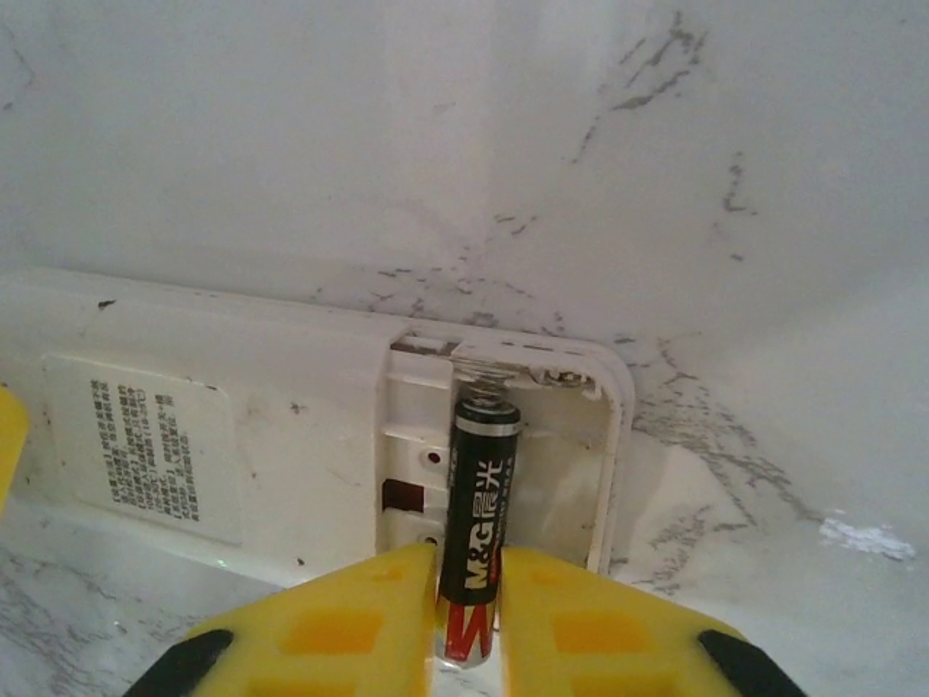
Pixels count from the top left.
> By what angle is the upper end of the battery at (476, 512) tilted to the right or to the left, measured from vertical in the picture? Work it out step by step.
Ends: upper (489, 379); lower (461, 663)
Result: 6 degrees right.
